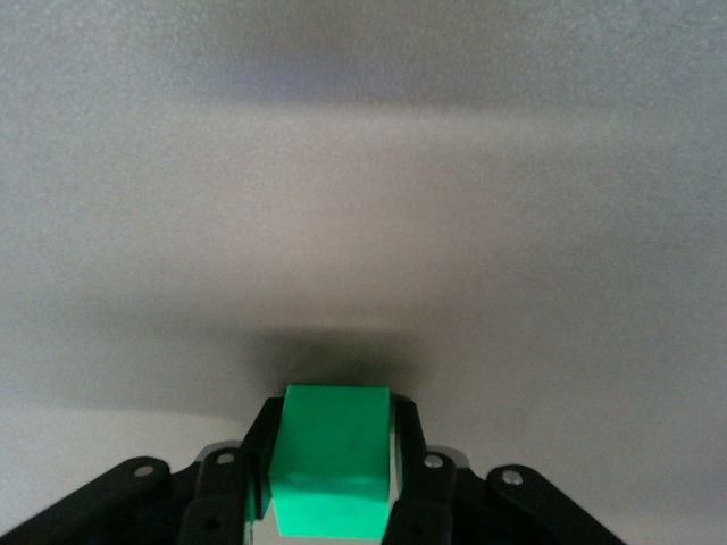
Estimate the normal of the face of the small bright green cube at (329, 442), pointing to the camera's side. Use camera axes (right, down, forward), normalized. [0.01, -0.75, -0.66]
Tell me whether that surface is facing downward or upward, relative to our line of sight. upward
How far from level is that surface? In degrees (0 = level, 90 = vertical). 81°
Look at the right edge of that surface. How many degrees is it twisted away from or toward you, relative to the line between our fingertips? away from me by 2°
